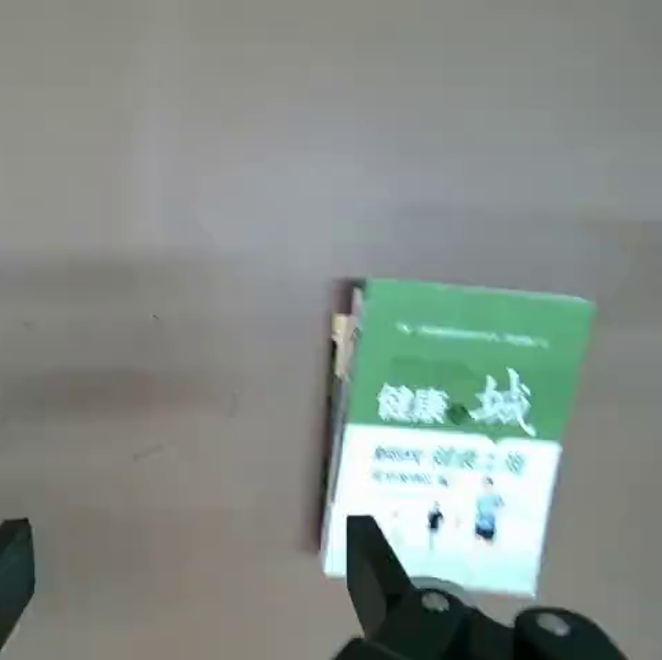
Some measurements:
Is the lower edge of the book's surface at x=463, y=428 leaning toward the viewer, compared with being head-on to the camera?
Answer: No
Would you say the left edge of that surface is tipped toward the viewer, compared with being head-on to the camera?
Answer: Yes
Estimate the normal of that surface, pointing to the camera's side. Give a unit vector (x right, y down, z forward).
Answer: (0.19, 0.15, -0.97)
